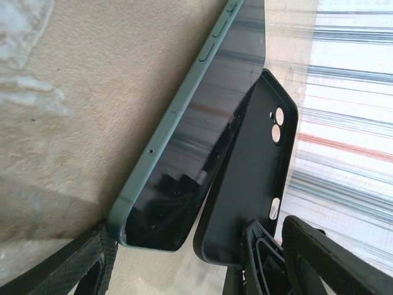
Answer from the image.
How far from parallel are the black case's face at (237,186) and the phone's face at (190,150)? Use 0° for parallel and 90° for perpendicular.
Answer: 13°
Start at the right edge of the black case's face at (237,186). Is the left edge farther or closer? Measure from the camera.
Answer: Closer
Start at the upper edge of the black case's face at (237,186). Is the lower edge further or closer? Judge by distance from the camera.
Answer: Further
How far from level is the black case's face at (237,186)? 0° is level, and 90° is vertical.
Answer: 15°
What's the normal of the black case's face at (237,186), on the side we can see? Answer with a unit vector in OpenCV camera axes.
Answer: [0.76, 0.13, -0.64]
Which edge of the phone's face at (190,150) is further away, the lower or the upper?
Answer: The lower edge
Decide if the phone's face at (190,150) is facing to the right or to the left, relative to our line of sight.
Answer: To the right
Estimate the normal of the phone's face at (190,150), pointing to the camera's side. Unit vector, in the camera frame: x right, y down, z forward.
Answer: [0.85, 0.24, -0.47]
